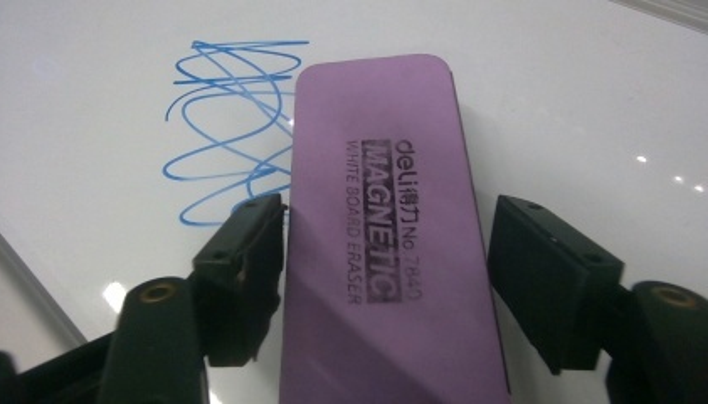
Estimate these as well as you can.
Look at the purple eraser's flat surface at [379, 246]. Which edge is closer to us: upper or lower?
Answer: The lower edge
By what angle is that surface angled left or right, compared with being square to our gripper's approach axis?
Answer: Left by 8 deg
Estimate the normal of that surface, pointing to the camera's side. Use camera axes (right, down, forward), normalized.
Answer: (-0.09, -0.37, -0.92)
